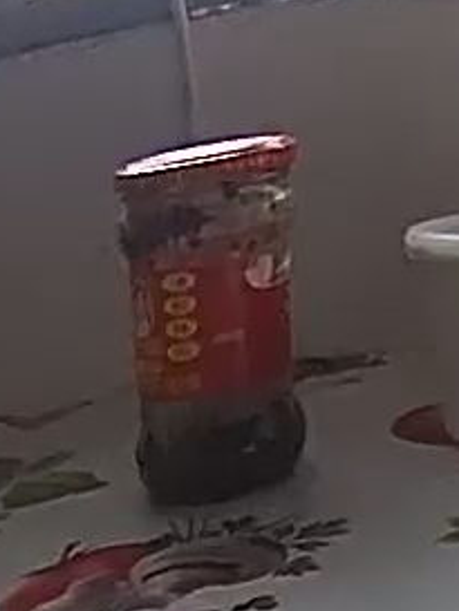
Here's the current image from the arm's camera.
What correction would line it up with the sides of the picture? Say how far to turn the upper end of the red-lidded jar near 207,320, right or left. turn it 4° right
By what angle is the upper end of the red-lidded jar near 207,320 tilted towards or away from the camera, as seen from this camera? 11° towards
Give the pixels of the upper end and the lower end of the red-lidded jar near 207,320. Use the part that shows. 198,144 and 224,497
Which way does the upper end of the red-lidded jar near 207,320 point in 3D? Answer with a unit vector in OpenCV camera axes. x=-0.13, y=-0.97, z=-0.19
